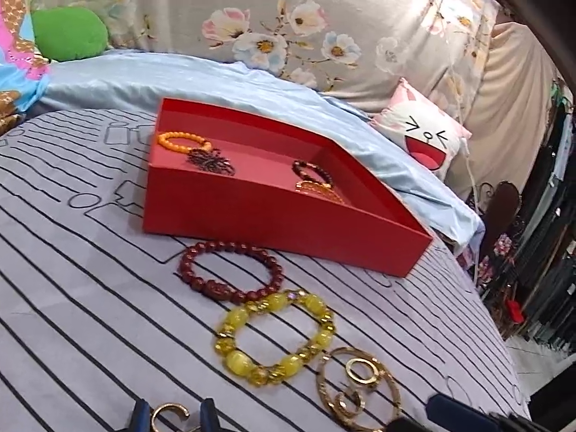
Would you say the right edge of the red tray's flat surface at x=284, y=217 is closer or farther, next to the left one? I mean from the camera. Farther.
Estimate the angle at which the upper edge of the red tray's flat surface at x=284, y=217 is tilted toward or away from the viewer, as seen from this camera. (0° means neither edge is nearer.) Toward by 37 deg.
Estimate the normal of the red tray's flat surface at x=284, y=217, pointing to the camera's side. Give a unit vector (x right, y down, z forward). x=0.25, y=0.58, z=-0.78
